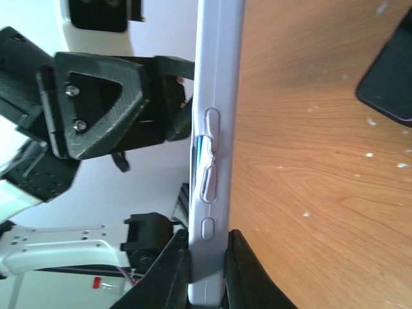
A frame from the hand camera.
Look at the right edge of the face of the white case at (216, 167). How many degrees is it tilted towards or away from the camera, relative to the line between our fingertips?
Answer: 2 degrees away.
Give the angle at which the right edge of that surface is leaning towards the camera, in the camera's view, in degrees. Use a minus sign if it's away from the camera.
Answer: -3
